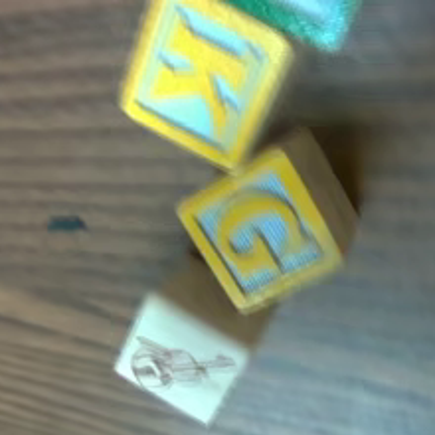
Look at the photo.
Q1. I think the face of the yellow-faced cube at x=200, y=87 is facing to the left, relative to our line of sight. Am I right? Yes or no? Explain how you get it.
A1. Normal (right, down, forward): [-0.30, 0.26, -0.92]
Result: yes

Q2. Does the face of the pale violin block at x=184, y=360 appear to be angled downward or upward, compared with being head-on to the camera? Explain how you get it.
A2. Normal (right, down, forward): [-0.29, 0.27, -0.92]
Result: down

